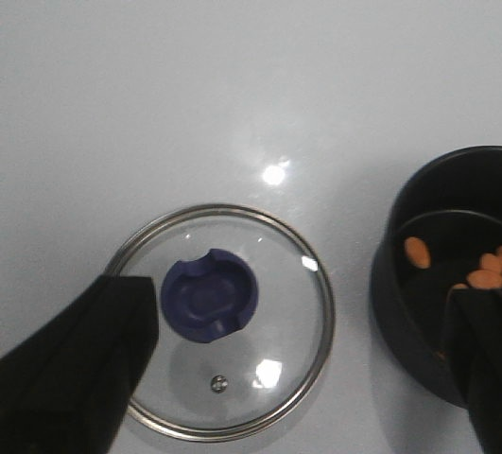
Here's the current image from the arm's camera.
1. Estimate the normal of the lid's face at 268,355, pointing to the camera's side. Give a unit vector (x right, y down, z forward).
[-0.03, -0.40, -0.92]
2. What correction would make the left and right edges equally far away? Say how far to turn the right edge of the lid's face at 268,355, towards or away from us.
0°
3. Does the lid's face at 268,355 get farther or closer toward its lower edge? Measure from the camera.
closer
